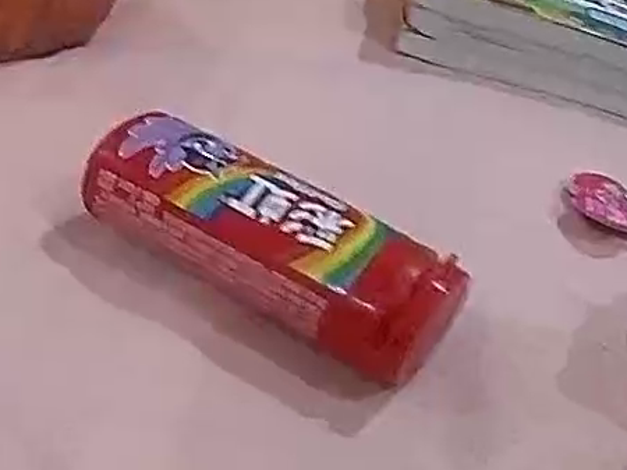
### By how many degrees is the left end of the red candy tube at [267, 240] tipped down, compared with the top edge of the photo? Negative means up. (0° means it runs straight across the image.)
-32

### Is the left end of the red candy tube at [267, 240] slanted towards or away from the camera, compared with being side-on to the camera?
Away

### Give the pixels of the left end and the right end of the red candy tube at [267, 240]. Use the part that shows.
[99, 138] and [434, 349]

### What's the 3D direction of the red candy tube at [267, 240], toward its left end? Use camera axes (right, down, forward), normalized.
x=-0.79, y=-0.52, z=0.33

